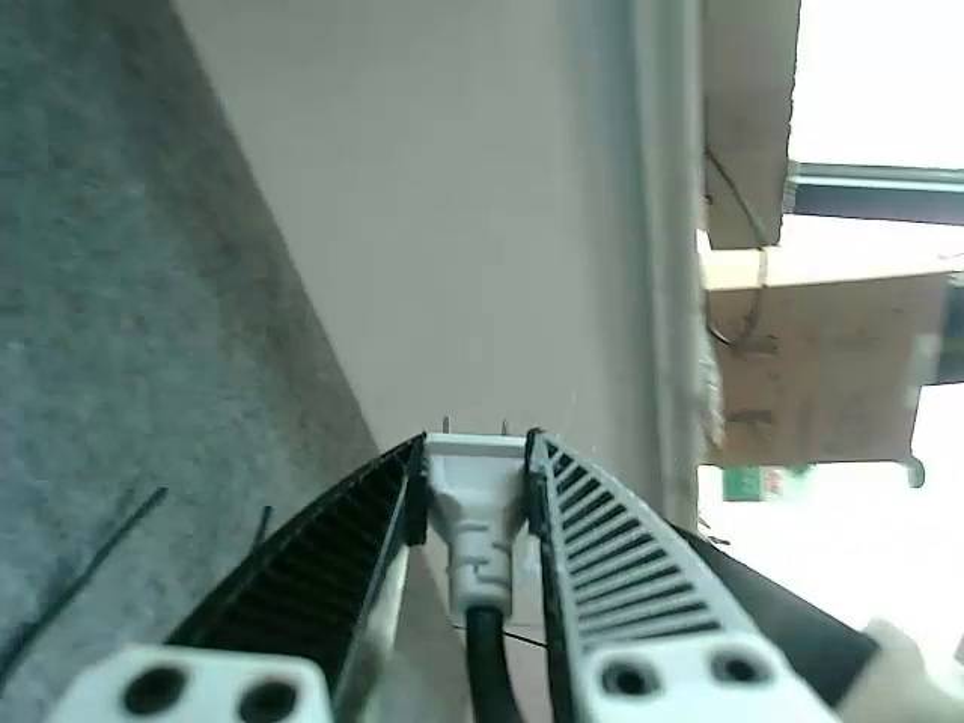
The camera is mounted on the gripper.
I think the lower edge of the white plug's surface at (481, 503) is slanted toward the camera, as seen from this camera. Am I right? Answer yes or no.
Yes
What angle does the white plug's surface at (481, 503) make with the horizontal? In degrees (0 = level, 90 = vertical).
69°
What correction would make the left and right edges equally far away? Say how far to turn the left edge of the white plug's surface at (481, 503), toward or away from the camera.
Turn it 7° away from the camera
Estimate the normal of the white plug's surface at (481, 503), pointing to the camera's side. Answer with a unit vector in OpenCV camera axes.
[0.11, -0.68, -0.72]
